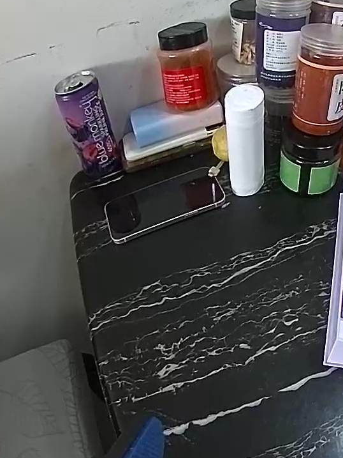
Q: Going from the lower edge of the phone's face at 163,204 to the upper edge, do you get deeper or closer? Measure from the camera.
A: deeper
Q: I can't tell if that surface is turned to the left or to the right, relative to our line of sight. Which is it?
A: left
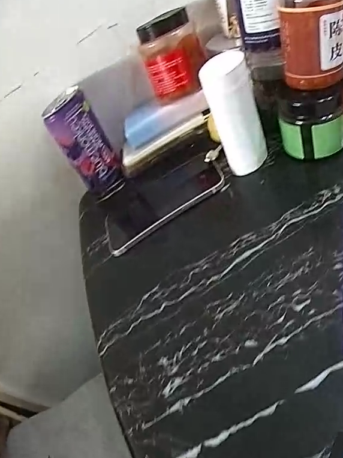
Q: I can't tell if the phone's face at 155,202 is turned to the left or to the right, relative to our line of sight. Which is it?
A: left
